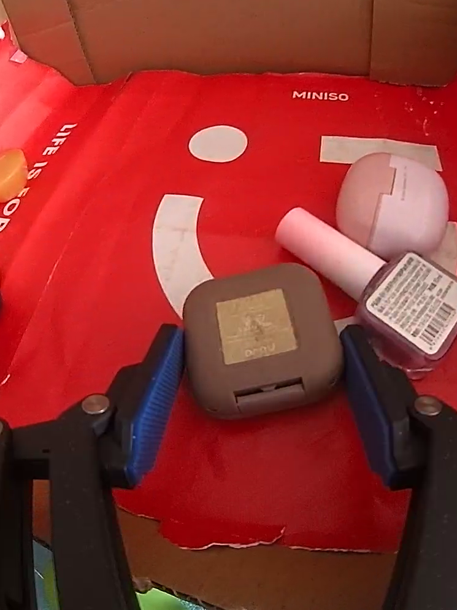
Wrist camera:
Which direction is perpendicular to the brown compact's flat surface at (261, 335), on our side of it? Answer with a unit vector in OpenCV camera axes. x=-0.19, y=-0.48, z=-0.86
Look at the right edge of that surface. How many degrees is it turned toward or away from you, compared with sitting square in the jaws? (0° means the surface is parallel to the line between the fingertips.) Toward me by 7 deg.
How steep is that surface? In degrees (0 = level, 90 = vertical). 4 deg.
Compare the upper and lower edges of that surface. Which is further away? The upper edge.
